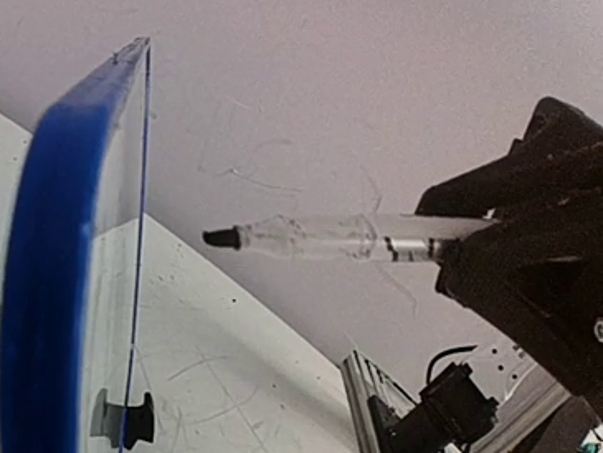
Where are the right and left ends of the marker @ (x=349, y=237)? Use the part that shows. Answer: (x=495, y=236) and (x=204, y=243)
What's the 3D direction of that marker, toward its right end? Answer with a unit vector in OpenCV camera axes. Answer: [0.86, -0.04, 0.51]
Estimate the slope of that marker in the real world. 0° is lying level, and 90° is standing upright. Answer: 31 degrees
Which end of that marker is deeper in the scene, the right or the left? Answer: Right
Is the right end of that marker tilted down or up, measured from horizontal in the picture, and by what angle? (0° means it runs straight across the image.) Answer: Up by 1 degree
